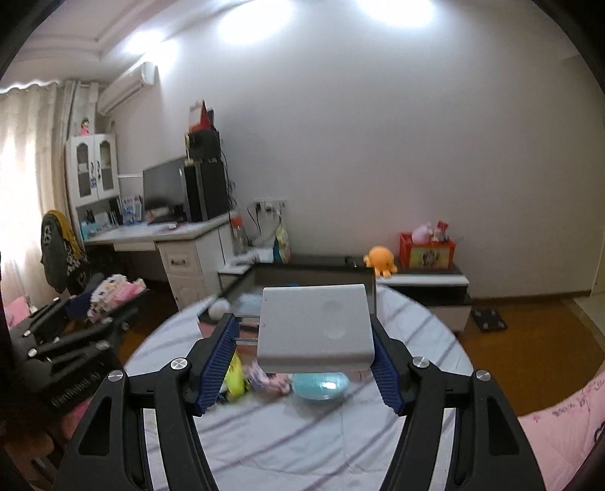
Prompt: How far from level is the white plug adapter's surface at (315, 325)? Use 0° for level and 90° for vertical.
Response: 27 deg.

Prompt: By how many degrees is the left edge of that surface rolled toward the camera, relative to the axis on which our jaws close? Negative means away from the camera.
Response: -6

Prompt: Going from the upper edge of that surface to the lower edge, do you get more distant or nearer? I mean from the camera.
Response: Nearer.

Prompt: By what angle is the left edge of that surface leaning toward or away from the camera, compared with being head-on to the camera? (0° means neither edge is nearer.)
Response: Away from the camera by 2 deg.

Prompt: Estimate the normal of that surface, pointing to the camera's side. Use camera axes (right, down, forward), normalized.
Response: x=-0.08, y=-0.70, z=-0.71

